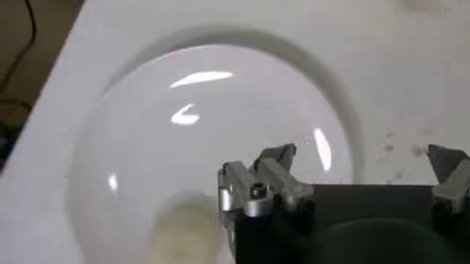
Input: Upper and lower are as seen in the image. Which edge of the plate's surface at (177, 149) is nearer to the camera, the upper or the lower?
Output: upper
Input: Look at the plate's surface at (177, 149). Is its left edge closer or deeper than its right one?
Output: deeper
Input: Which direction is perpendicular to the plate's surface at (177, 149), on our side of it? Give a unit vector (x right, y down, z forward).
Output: (-0.09, 0.24, -0.97)
